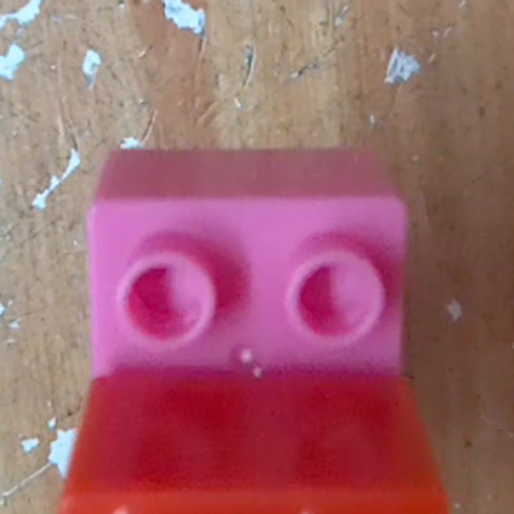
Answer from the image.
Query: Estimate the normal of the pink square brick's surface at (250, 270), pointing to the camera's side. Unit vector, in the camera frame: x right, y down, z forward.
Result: (0.03, 0.27, -0.96)
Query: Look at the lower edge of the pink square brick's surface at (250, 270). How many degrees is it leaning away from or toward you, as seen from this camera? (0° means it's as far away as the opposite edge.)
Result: 16 degrees away.
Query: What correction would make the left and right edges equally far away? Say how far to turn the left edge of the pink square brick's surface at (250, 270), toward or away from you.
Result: Turn it 1 degree away from me.
